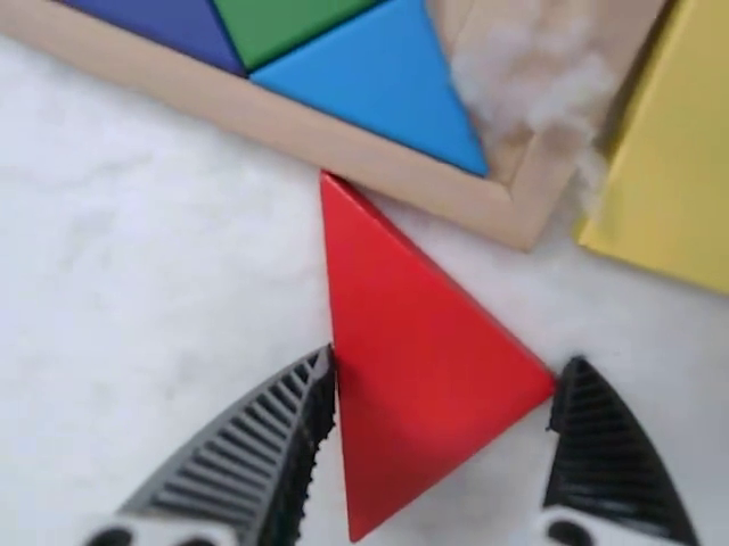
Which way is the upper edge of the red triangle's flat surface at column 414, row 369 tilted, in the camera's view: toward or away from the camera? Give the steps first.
Normal (right, down, forward): (-0.17, 0.34, -0.92)
Result: Toward.

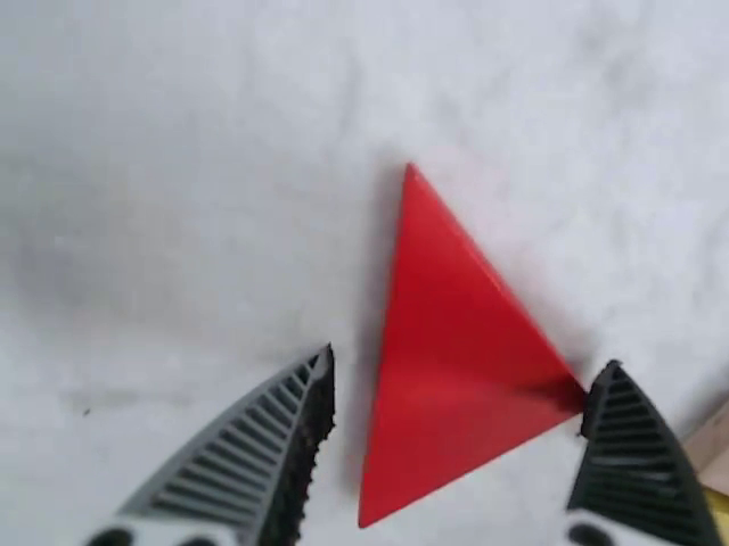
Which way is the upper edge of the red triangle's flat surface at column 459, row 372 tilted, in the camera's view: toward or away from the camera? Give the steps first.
Normal (right, down, forward): (-0.06, 0.43, -0.90)
Result: Toward.

